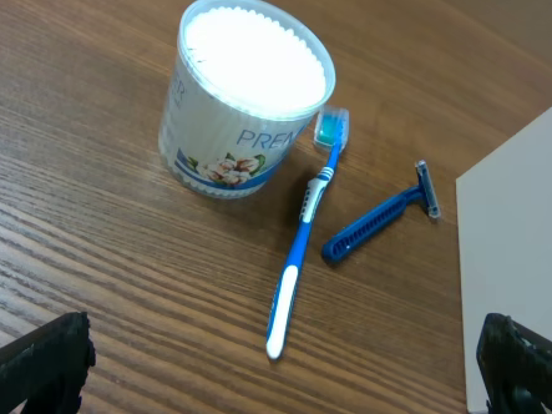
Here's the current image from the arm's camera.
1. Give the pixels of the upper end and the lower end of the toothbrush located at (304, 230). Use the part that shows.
(341, 108) and (266, 357)
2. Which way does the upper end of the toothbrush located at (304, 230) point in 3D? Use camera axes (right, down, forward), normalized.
(0.28, -0.76, 0.58)
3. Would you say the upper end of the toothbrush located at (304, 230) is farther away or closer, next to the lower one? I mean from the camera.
Farther away
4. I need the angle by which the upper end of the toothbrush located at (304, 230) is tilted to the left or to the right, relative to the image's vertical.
17 degrees right
